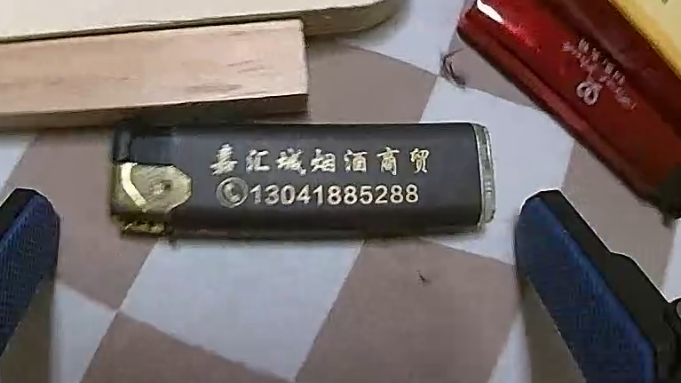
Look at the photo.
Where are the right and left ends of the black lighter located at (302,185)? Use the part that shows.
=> (495,180) and (109,177)
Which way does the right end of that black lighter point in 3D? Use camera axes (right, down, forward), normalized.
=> [1.00, 0.00, 0.09]
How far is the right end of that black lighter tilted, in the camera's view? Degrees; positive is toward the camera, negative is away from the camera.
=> -2
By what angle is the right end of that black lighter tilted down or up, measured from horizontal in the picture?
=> 0 degrees.
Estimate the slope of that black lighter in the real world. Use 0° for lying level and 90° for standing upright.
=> 1 degree.
